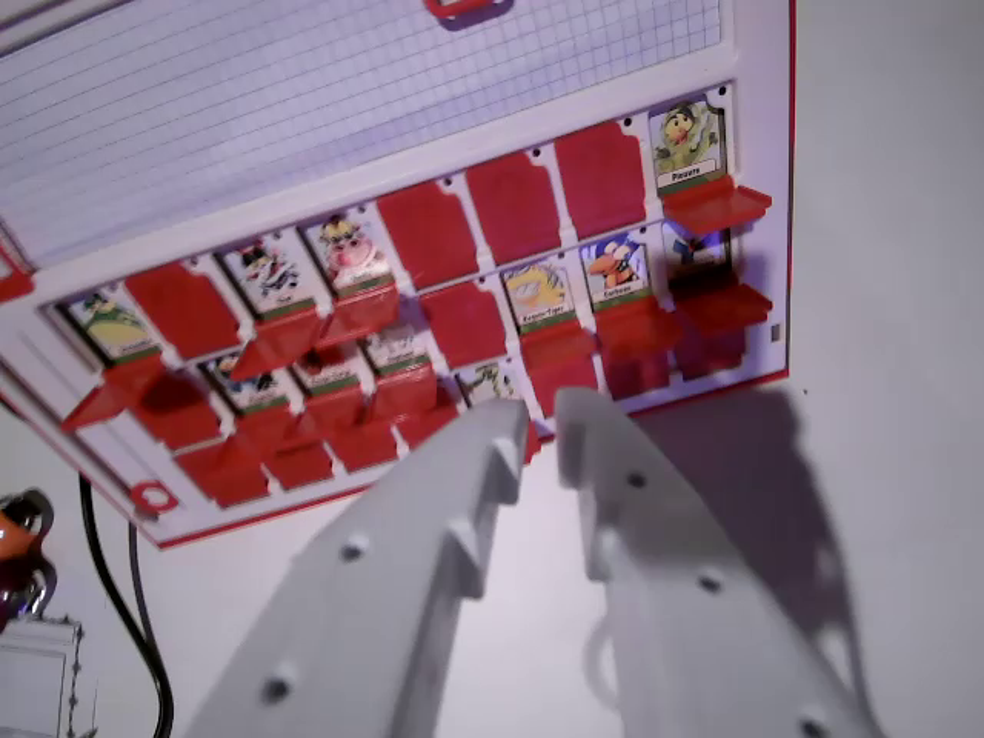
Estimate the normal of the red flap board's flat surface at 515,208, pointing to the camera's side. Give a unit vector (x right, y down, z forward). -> [0.11, 0.55, -0.83]
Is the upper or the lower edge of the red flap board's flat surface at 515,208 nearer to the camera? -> Upper.
